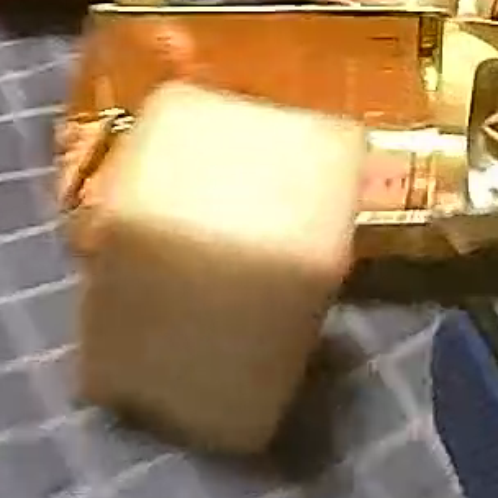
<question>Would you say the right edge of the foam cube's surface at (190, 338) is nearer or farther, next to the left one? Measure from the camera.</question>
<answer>Nearer</answer>
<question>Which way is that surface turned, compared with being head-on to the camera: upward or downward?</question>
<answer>Downward</answer>
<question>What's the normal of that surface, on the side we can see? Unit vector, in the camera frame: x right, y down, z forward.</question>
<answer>x=-0.27, y=0.60, z=-0.75</answer>
